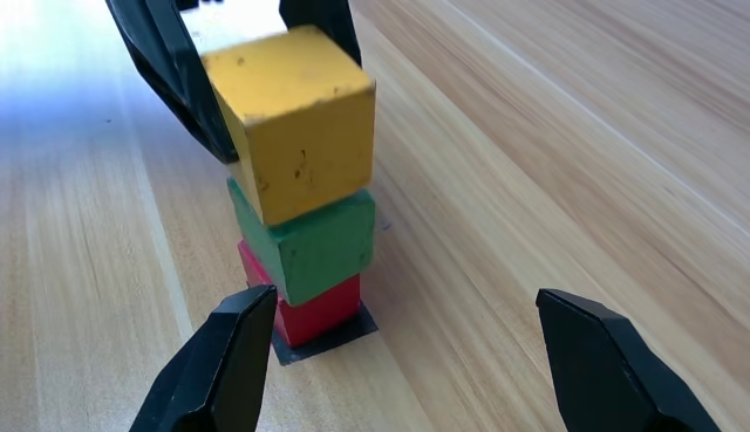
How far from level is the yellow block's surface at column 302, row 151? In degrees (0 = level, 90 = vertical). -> 87°
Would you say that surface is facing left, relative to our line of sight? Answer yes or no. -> no
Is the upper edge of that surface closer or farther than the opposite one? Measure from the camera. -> closer
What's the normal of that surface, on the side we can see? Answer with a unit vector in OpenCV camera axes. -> x=0.53, y=0.57, z=-0.63
